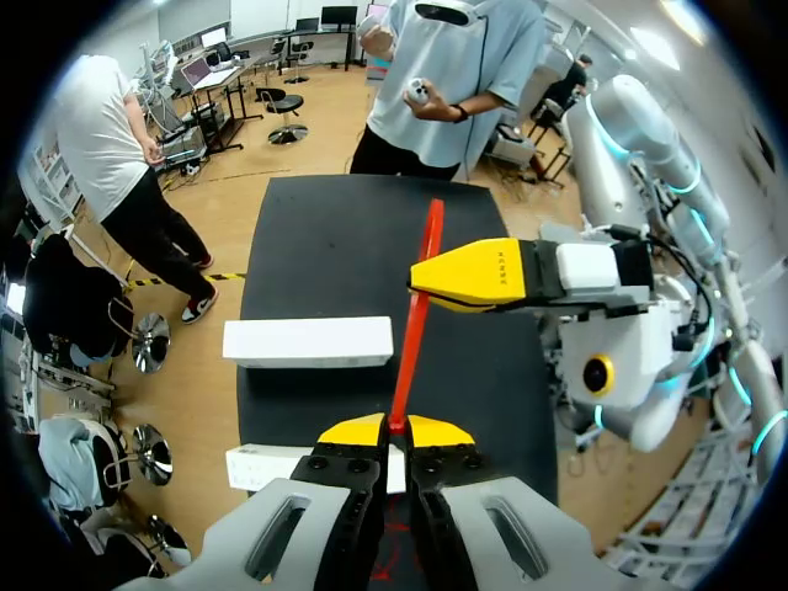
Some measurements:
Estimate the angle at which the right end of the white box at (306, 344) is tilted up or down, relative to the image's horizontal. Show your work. Ends: right (391, 341); left (223, 343)
Result: 1° up
